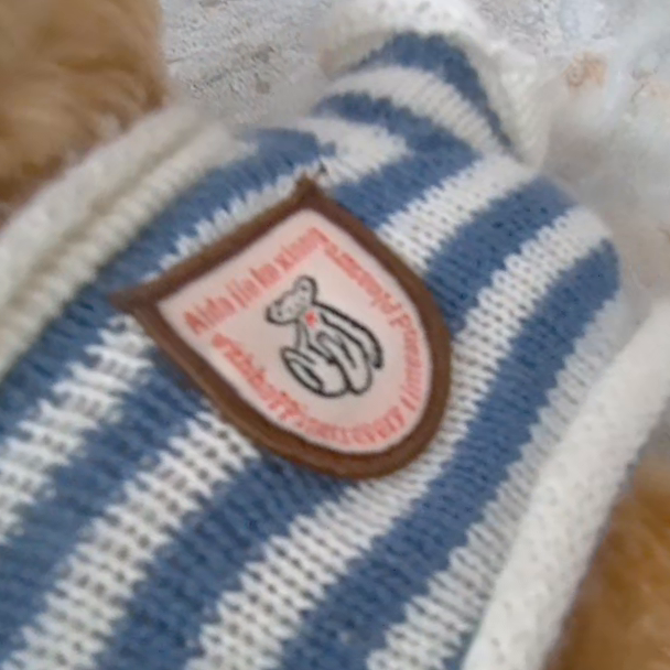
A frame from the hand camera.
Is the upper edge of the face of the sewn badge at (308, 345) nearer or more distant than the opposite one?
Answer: More distant
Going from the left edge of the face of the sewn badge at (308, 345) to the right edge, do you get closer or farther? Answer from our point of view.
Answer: Farther
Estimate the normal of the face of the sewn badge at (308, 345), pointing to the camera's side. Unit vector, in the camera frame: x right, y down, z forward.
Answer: (0.26, -0.55, -0.79)
